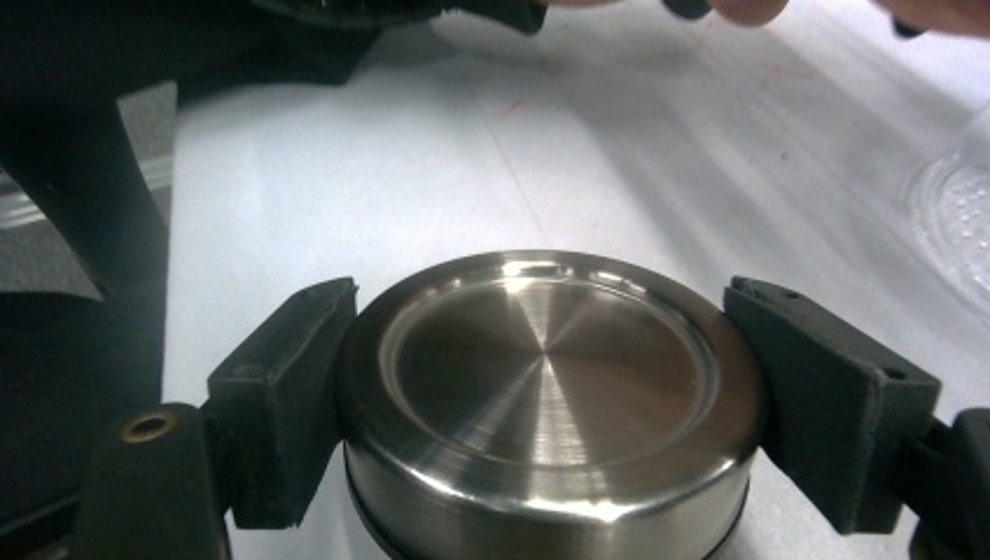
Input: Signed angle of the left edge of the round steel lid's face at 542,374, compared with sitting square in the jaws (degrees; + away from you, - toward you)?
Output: 1
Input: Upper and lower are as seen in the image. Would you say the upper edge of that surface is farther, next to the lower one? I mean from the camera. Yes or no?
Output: yes
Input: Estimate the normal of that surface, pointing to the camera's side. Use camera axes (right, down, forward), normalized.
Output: [0.00, -0.75, -0.66]
